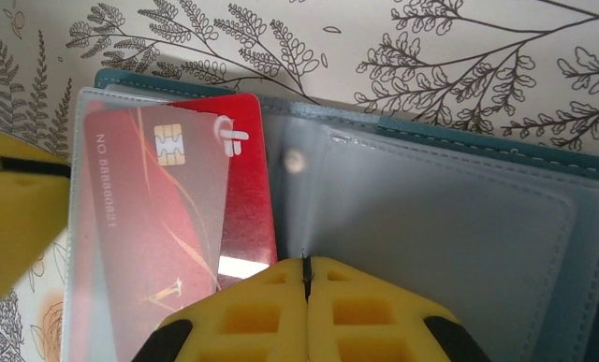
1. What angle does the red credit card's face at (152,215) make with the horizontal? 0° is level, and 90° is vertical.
12°
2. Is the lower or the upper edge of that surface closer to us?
the upper edge
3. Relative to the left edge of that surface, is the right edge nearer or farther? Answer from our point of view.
nearer
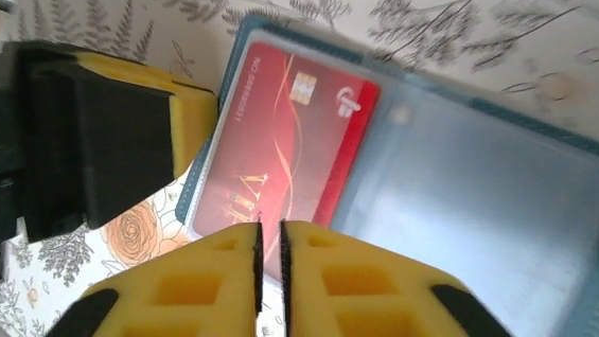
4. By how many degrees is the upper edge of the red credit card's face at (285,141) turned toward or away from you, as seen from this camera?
toward me by 7°
